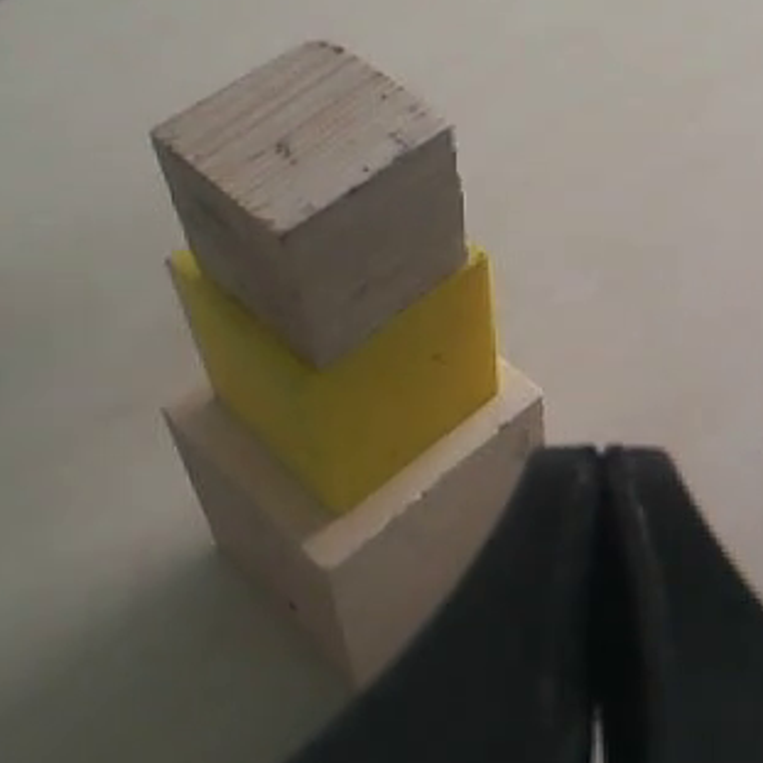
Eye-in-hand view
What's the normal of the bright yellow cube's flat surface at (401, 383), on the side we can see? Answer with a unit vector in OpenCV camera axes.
x=0.60, y=0.59, z=-0.54
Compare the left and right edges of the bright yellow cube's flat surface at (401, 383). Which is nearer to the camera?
left
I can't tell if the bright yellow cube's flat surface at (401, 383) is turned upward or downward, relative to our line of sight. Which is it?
down
